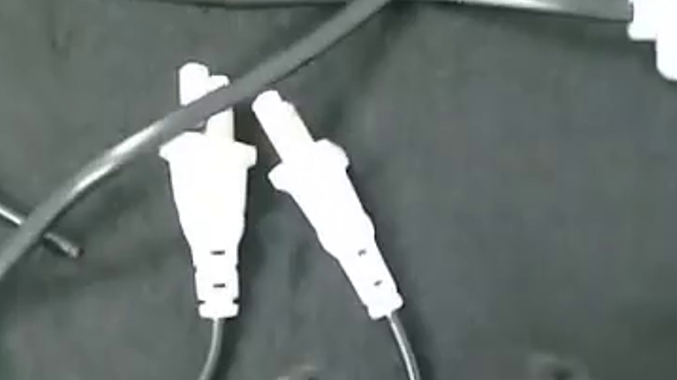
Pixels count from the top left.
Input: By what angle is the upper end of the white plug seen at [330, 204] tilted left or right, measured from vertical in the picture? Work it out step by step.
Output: Ends: upper [268, 90]; lower [390, 313]
Result: 29 degrees left
